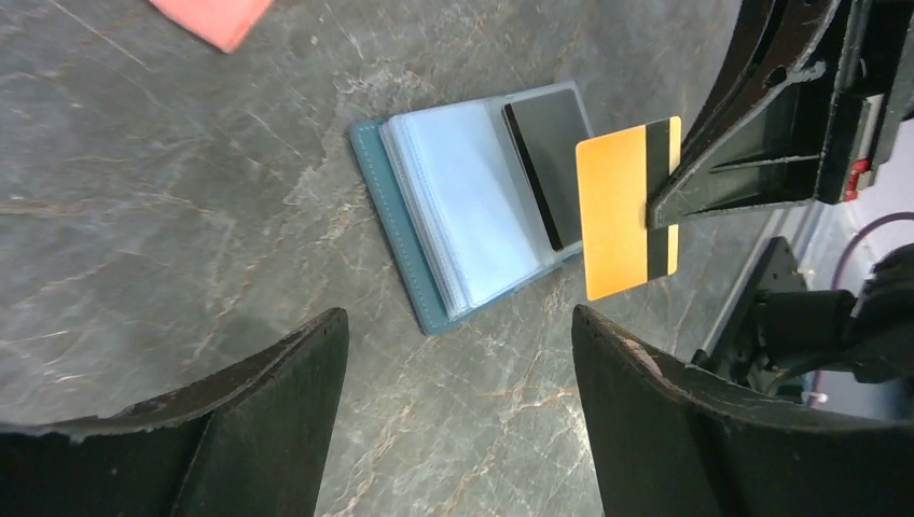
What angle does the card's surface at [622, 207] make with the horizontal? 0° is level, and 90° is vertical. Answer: 36 deg
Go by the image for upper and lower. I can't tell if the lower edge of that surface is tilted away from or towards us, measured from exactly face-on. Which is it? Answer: Away
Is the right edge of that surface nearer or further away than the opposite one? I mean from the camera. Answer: Further away
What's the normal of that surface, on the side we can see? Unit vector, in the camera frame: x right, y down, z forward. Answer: [0.22, 0.41, -0.89]
